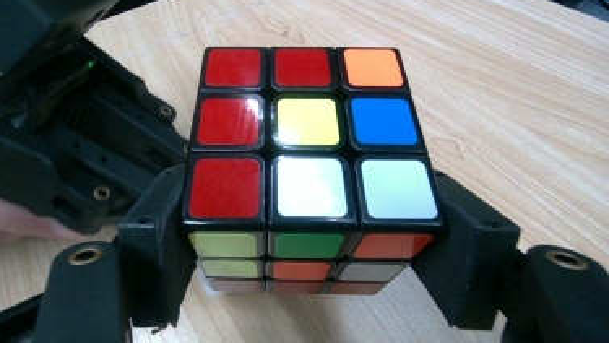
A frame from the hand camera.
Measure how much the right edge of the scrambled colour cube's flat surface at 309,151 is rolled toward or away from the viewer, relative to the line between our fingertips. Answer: 0°
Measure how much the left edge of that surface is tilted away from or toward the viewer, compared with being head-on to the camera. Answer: 7° toward
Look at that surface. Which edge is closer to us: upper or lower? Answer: lower
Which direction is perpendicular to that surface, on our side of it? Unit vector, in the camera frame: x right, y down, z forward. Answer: x=0.10, y=-0.47, z=-0.88
